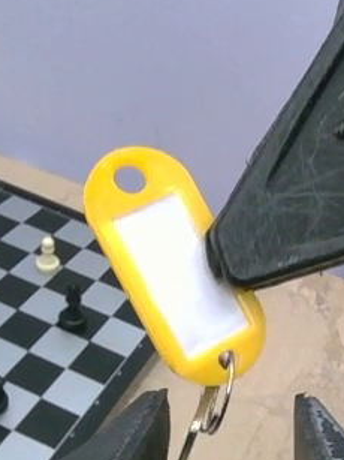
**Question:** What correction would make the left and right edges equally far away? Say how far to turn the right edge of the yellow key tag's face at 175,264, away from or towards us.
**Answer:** turn it towards us by 7 degrees

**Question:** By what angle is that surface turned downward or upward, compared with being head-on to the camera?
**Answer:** upward by 14 degrees

